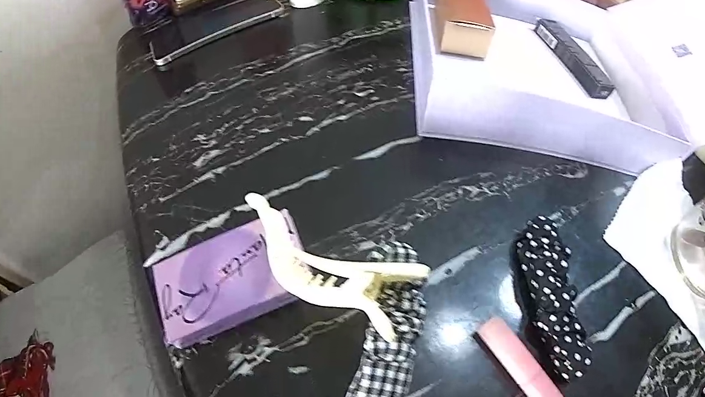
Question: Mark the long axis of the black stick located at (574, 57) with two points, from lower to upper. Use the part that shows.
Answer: (606, 98) and (538, 18)

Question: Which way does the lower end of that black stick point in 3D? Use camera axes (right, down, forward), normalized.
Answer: [0.24, 0.82, -0.52]

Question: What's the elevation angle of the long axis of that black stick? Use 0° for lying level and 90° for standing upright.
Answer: 1 deg

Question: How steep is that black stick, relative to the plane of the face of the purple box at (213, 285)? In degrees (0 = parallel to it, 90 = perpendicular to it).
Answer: 0 deg

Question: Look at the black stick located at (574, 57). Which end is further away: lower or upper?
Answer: Upper

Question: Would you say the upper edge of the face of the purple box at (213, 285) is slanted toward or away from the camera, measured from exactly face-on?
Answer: Away

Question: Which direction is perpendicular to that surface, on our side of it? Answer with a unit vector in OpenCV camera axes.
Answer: [-0.01, -0.53, -0.85]

